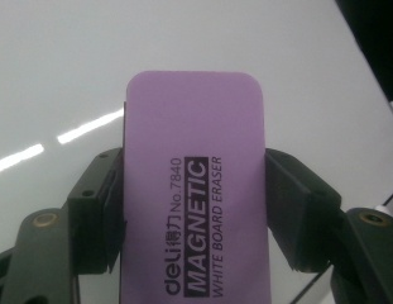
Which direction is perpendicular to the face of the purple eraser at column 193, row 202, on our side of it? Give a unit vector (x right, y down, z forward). (0.14, -0.15, -0.98)
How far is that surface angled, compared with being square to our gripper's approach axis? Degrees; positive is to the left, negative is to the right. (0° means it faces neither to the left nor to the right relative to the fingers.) -2
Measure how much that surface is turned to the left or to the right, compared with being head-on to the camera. to the right by 7°
